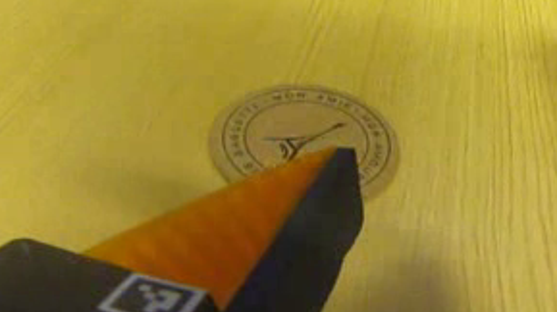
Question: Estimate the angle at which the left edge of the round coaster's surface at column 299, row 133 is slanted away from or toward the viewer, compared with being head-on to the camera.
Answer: toward by 2 deg

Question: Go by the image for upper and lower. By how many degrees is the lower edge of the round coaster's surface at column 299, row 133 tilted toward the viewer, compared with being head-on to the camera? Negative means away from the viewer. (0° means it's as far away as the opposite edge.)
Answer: 42

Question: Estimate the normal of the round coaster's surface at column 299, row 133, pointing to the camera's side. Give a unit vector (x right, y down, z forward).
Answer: [-0.01, -0.64, -0.77]

